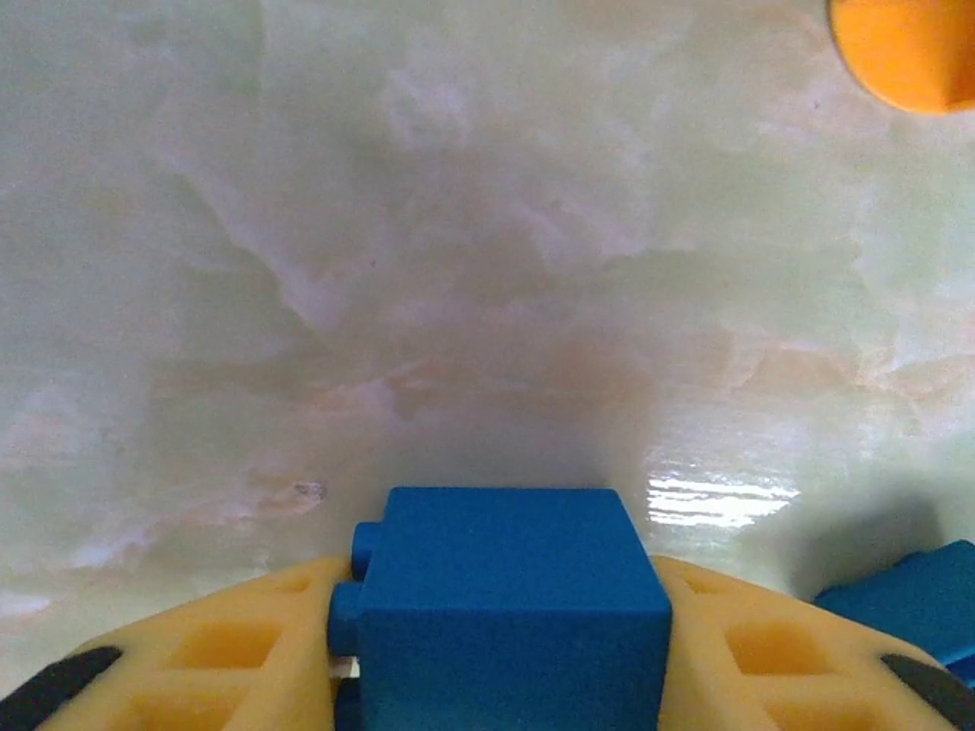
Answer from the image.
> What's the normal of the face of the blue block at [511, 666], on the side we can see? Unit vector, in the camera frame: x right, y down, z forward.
(0.04, 0.20, -0.98)
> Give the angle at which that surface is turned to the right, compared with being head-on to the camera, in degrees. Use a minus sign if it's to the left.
5
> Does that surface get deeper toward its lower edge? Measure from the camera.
Yes
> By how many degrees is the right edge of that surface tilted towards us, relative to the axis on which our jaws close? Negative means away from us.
-3
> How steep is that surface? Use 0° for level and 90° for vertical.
4 degrees
